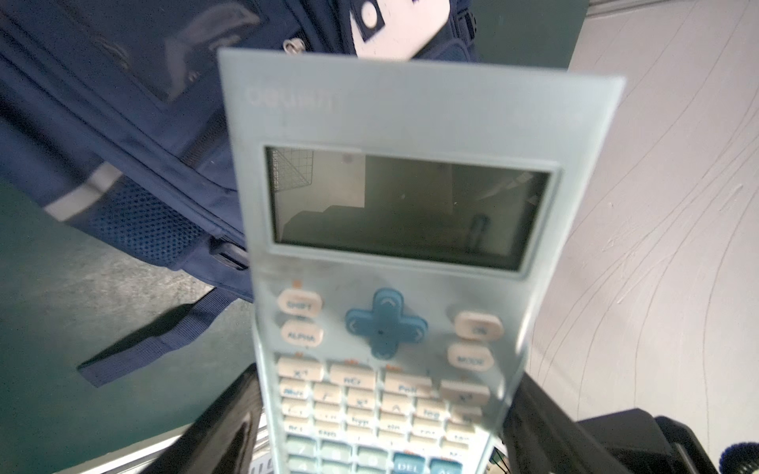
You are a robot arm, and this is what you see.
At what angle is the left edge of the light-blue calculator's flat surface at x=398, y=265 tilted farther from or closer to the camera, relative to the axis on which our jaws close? Farther by 6 degrees.
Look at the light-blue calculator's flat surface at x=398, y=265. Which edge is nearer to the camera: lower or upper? Upper.
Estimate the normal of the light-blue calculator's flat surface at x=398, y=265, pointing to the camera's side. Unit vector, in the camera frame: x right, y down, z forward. [-0.09, 0.38, -0.92]
